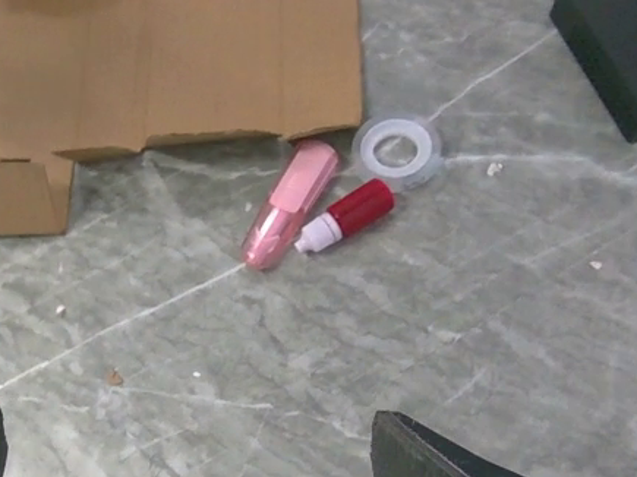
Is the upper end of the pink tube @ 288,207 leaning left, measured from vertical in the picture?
no
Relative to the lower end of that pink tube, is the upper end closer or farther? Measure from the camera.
farther
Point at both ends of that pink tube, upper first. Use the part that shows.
326,144 and 251,267
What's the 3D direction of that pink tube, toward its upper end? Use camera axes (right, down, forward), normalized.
(0.48, -0.81, 0.33)
